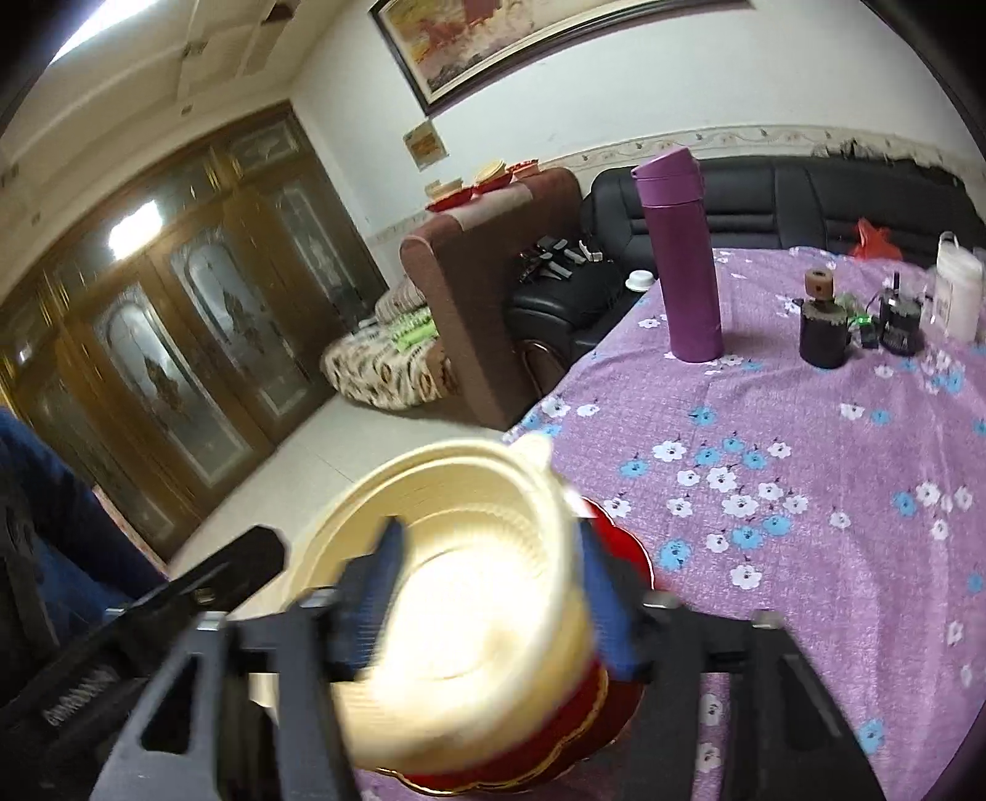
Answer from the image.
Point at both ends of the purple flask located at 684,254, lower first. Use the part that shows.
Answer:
696,363 and 661,148
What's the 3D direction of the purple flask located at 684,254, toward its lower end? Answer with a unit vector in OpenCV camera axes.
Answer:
(0.35, 0.76, 0.55)
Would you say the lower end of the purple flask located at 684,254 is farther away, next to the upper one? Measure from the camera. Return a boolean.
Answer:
True
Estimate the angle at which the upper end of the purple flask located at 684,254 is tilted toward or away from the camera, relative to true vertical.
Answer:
0 deg
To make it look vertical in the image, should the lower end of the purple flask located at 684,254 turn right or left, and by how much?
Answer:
Turn it left by 9 deg
